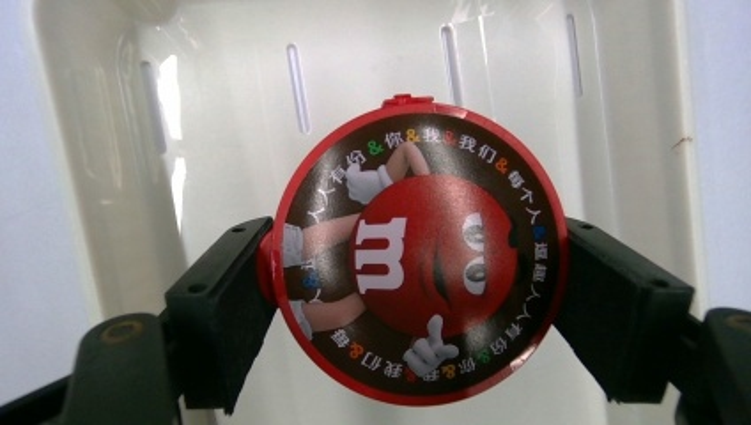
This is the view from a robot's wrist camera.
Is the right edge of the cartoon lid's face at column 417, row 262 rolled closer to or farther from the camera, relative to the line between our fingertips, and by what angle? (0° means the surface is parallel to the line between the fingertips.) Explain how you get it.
Normal (right, down, forward): x=0.02, y=0.06, z=-1.00
Line between the fingertips: x=1.00, y=0.01, z=0.01
Result: Farther by 1°
